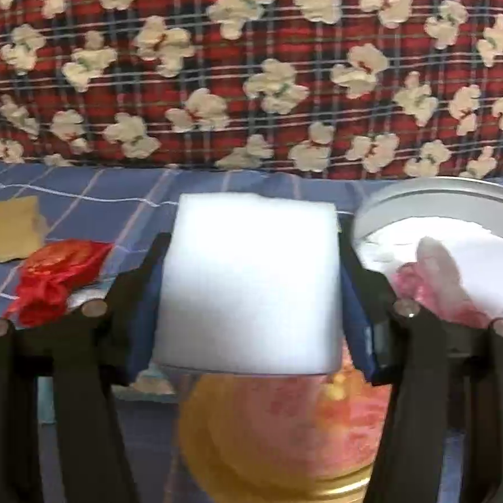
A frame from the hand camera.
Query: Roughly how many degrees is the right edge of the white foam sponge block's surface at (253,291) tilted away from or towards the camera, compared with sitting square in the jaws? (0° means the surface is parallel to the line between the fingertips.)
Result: Away from the camera by 4 degrees.
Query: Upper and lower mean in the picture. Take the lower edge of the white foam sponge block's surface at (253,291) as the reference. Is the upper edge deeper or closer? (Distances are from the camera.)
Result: Deeper.
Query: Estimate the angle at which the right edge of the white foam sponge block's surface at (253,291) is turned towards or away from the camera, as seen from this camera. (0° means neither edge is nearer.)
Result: Away from the camera by 5 degrees.
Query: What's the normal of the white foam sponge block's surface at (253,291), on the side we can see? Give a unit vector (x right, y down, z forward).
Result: [0.08, -0.30, -0.95]
